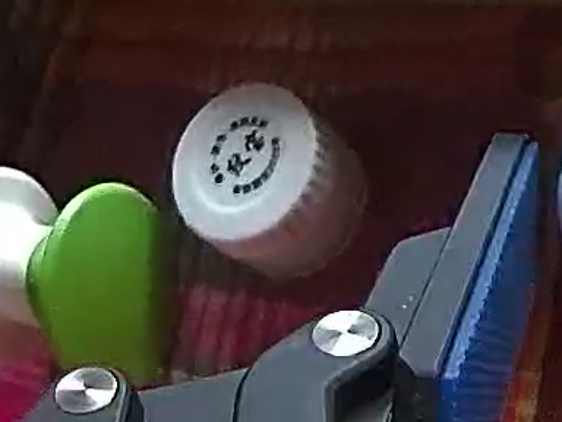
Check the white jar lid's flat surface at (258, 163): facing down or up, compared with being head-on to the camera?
up
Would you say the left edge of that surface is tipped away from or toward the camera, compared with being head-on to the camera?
away
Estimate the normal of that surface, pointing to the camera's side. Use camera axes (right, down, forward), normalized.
[-0.47, -0.35, -0.81]
